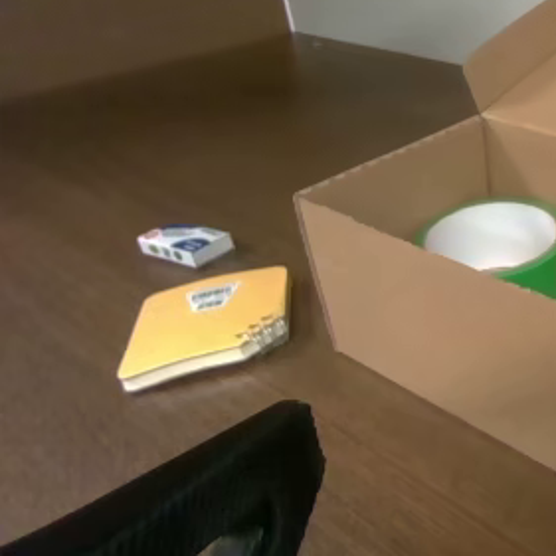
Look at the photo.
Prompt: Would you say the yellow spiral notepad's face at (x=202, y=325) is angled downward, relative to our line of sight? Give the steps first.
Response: Normal (right, down, forward): (-0.28, -0.81, -0.51)
Result: no

